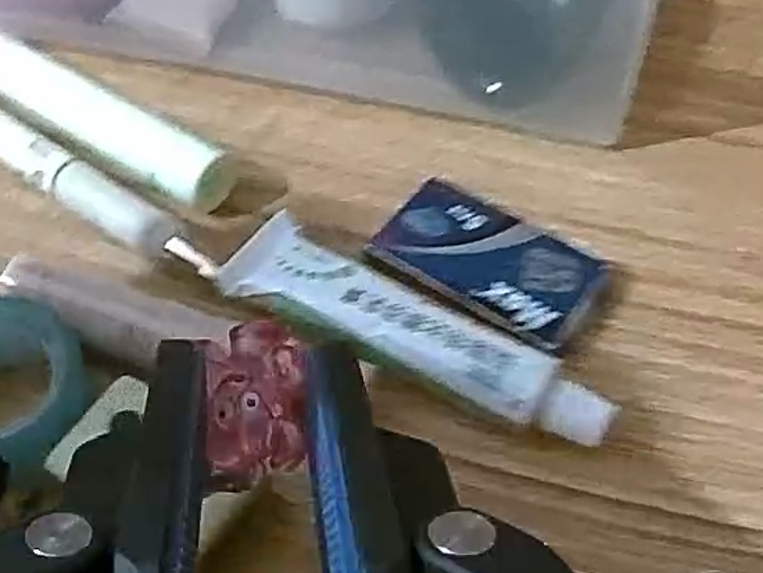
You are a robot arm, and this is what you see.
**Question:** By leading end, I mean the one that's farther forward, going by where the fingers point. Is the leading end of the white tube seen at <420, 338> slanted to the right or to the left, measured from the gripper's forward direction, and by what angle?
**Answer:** 51 degrees left

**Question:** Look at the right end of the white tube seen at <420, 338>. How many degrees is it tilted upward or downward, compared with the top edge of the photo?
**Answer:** 26 degrees down

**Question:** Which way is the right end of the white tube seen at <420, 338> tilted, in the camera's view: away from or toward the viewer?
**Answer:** toward

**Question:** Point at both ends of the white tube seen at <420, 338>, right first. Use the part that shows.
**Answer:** <609, 427> and <232, 244>

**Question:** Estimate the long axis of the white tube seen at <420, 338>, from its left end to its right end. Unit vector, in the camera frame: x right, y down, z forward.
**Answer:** x=0.84, y=0.40, z=-0.38

